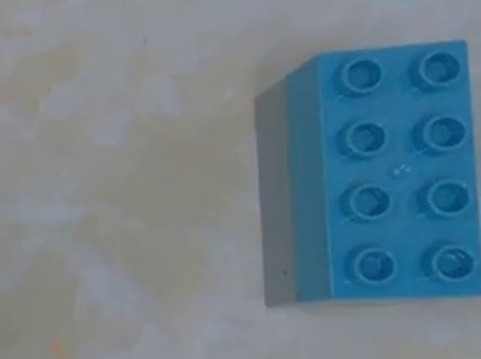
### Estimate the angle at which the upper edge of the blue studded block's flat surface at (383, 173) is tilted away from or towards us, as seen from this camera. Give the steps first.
Normal (right, down, forward): x=0.31, y=-0.19, z=-0.93
Result: Away from us by 12 degrees

